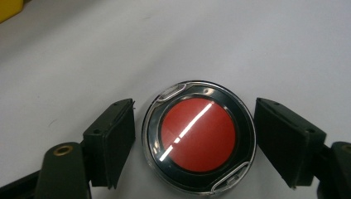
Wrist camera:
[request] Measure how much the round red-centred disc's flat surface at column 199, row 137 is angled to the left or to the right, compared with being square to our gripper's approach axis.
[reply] 2° left
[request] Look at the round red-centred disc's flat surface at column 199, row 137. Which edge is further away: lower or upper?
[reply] upper
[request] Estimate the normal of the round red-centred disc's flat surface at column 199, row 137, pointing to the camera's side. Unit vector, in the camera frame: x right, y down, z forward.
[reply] (-0.03, -0.35, -0.94)
